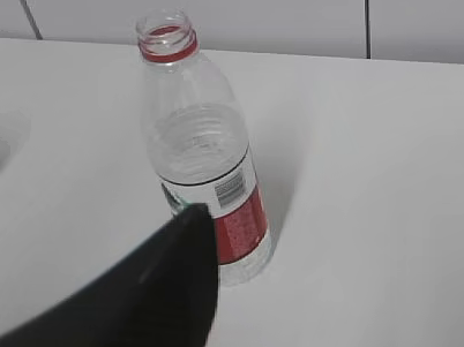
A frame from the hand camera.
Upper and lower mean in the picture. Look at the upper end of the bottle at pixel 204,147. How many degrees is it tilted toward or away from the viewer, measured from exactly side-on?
toward by 36 degrees

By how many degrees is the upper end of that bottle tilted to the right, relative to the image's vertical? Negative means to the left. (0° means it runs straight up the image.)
-24

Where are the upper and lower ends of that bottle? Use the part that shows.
146,16 and 261,273

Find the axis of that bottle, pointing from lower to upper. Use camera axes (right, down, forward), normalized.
(-0.31, -0.73, -0.61)

